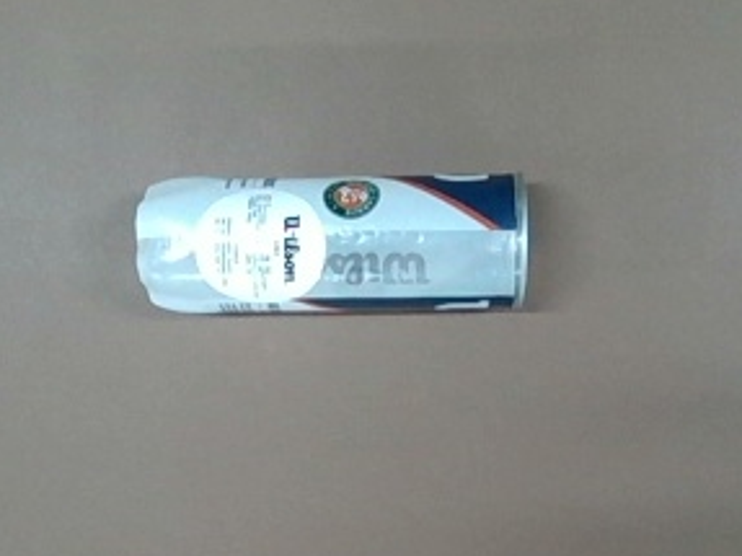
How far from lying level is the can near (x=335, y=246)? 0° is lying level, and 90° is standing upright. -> 1 deg
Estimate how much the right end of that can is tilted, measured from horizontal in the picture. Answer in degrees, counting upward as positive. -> 0
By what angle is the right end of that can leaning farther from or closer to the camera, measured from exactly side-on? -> closer to the camera by 6 deg
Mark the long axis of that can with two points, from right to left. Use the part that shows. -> (x=528, y=245) and (x=137, y=247)
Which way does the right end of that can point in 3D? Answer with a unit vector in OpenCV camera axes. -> x=1.00, y=0.00, z=-0.06
